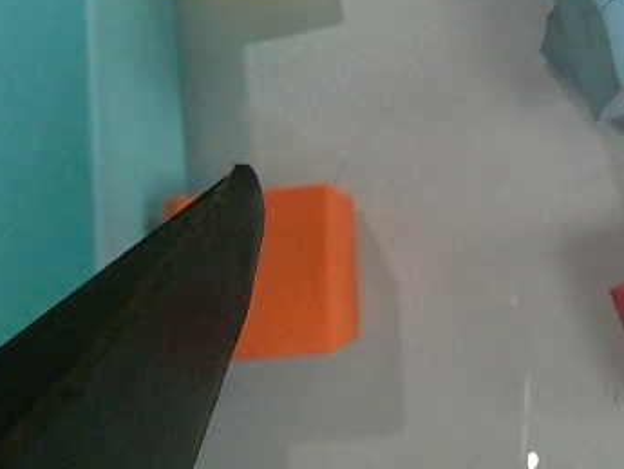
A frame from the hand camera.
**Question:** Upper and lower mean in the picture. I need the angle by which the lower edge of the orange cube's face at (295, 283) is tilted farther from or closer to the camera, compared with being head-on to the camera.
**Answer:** 1° closer

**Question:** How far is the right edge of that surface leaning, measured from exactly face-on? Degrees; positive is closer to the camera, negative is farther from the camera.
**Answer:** 13

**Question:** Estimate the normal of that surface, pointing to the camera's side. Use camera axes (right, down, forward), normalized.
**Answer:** (-0.21, -0.08, -0.97)

